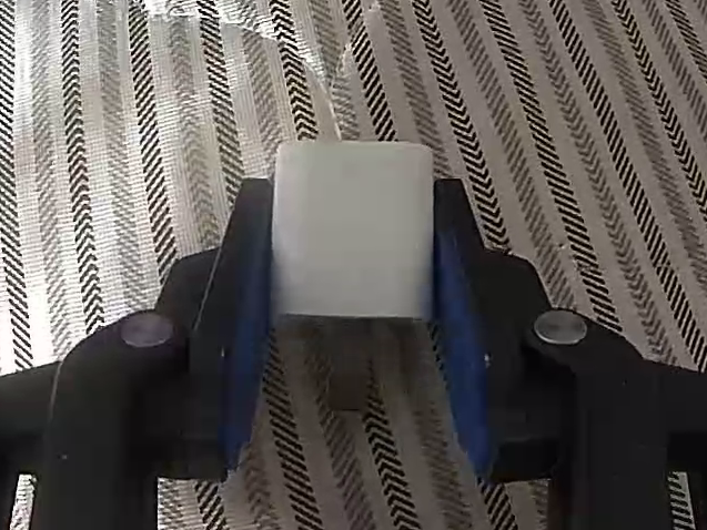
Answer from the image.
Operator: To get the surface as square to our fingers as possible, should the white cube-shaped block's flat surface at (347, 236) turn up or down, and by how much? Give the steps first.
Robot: Normal (right, down, forward): (0.05, -0.10, -0.99)
Fingers: (-0.02, -0.58, 0.81)
Result: turn it down by 41 deg
